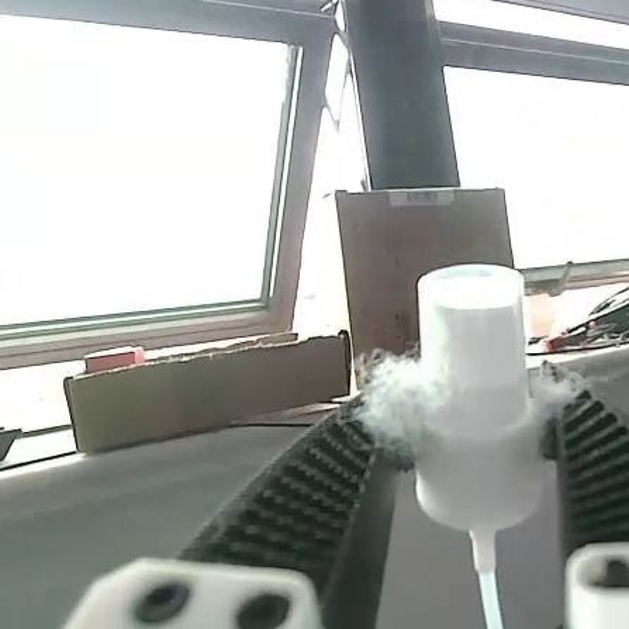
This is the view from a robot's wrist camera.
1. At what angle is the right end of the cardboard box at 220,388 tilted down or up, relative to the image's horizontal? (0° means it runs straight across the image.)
12 deg up
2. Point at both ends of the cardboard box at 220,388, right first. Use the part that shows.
350,360 and 69,422
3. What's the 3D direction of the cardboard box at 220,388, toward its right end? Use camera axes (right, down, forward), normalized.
x=0.96, y=-0.17, z=0.24
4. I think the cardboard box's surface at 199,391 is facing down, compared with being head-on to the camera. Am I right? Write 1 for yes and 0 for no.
1
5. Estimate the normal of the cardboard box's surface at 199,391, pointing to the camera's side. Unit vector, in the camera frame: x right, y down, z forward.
x=0.25, y=0.08, z=-0.96
